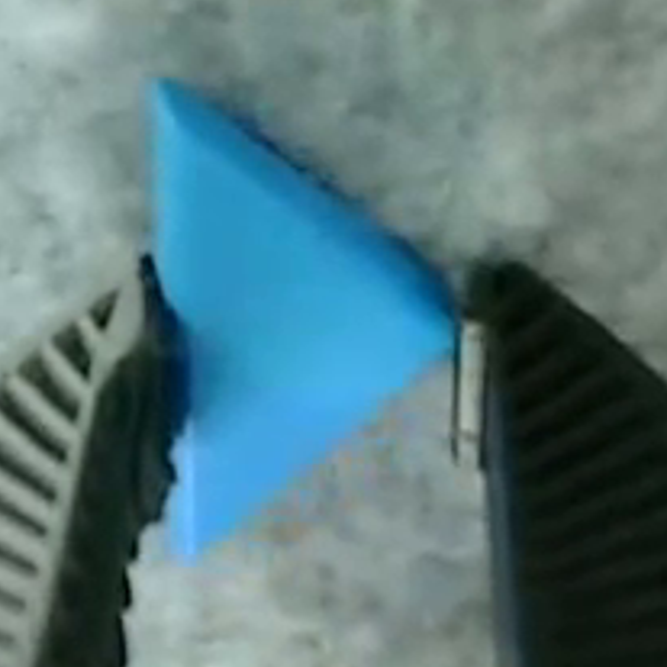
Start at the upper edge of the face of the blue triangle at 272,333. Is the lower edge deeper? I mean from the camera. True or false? True.
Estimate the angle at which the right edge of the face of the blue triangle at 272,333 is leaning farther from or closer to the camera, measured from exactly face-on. Closer to the camera by 5°.
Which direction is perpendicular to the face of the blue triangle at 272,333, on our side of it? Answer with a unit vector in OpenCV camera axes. [-0.04, 0.66, -0.75]
